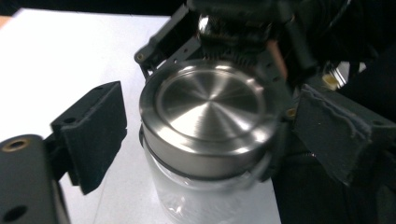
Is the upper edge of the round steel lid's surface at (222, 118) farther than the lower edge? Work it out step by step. Normal (right, down, forward): [0.04, -0.62, -0.79]
Result: Yes
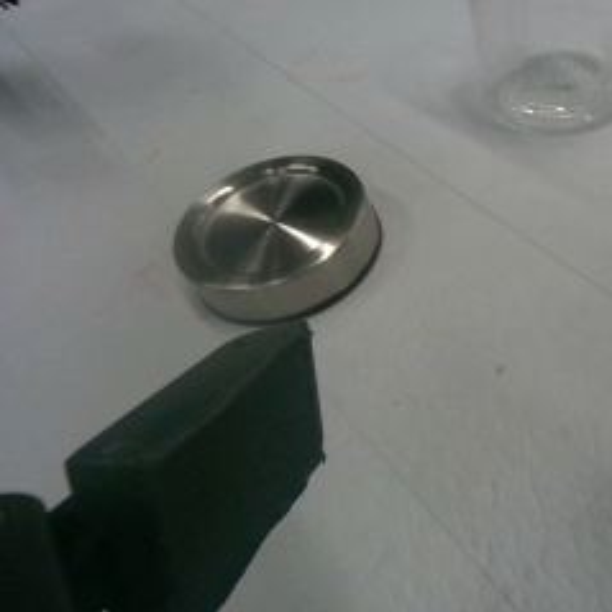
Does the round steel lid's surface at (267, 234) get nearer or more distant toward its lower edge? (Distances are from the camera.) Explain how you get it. Normal (right, down, forward): [-0.38, -0.61, -0.69]
Result: Nearer
